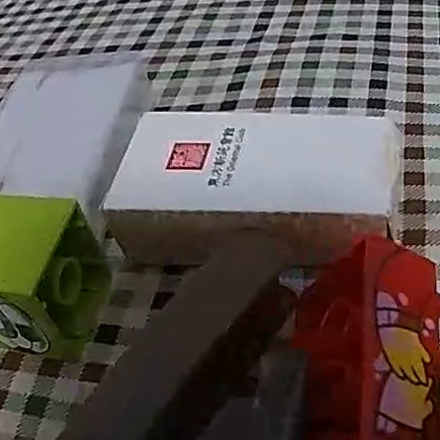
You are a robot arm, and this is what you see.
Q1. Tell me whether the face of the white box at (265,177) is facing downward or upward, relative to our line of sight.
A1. upward

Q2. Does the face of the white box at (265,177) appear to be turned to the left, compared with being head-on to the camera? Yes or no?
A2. yes

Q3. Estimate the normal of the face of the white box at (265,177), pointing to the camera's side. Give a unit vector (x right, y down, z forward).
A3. (-0.19, -0.65, -0.74)

